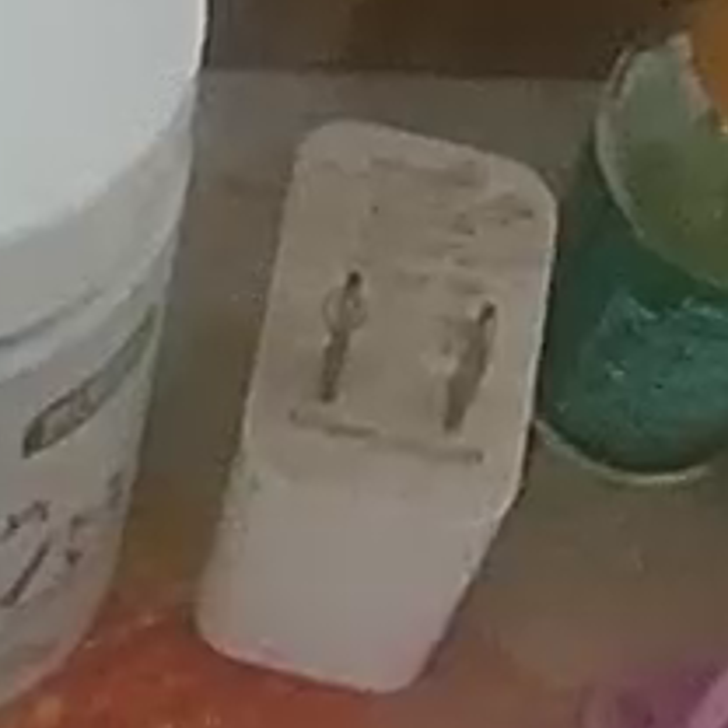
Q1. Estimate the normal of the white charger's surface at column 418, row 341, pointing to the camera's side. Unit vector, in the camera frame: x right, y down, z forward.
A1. x=0.30, y=-0.34, z=-0.89

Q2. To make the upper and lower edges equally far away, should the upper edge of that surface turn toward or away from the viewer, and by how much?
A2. turn it 22 degrees toward the viewer

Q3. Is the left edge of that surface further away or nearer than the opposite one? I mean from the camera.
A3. nearer

